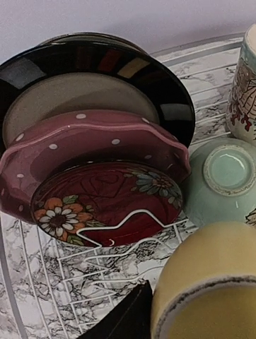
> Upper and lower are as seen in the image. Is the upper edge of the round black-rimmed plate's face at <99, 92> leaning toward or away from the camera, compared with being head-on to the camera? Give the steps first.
Normal (right, down, forward): [0.22, 0.79, -0.57]
Result: Toward the camera
